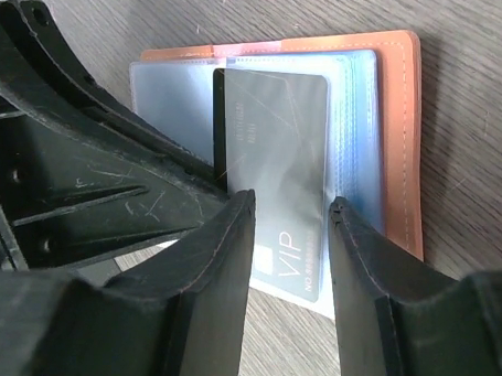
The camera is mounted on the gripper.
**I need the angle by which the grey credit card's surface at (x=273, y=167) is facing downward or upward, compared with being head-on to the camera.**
15° down

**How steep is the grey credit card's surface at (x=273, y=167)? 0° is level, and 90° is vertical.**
4°

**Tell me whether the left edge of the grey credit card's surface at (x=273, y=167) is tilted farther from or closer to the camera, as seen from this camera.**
farther

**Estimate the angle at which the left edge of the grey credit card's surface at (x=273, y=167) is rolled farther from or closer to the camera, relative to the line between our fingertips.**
38° farther

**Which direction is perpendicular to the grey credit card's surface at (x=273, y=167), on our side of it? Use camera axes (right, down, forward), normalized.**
x=-0.69, y=0.23, z=-0.69

